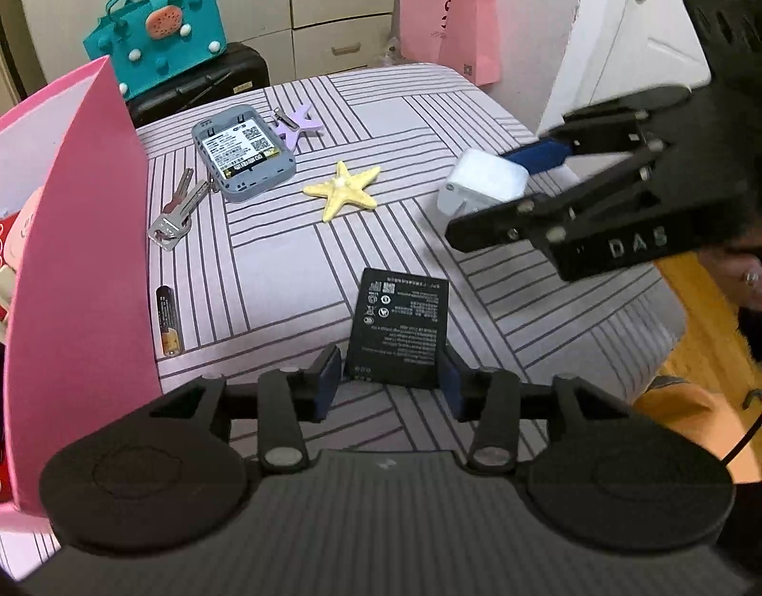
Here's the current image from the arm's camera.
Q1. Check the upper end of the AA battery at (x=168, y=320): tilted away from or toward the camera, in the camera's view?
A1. Away.

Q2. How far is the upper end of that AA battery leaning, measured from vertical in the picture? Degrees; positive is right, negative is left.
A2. -7

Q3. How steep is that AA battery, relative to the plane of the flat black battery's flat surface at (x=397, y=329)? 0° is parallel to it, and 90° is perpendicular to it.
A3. 2°.

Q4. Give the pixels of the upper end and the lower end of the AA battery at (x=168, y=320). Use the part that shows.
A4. (x=164, y=285) and (x=173, y=356)

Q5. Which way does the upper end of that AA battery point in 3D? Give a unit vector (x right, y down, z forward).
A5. (-0.41, -0.81, 0.42)

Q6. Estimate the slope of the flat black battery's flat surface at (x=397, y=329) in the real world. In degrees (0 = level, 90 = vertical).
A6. 1°.

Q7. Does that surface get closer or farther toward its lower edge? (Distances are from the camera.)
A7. Closer.

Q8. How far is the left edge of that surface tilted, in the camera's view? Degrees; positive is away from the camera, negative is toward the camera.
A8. -5

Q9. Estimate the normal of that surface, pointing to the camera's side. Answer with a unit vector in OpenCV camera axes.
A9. (0.04, -0.50, -0.86)

